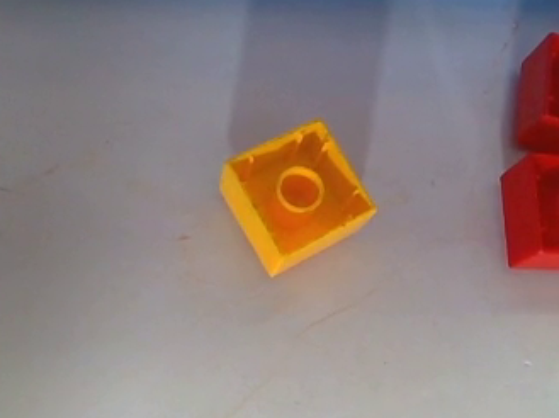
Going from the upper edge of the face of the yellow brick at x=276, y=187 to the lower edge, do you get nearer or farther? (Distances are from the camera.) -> nearer
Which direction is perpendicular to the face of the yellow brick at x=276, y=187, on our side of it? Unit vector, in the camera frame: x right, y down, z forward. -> x=0.12, y=-0.33, z=-0.93
